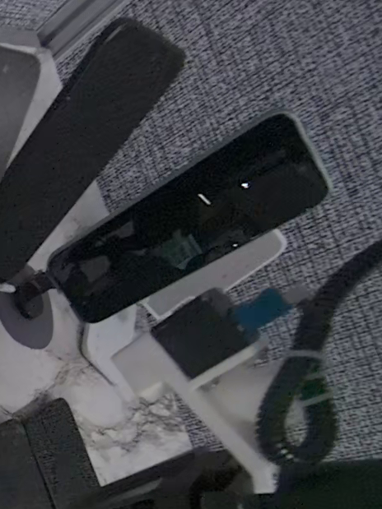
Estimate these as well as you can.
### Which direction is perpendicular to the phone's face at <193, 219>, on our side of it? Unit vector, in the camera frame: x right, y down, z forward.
(0.12, 0.38, -0.92)

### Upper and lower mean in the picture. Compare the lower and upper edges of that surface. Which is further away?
lower

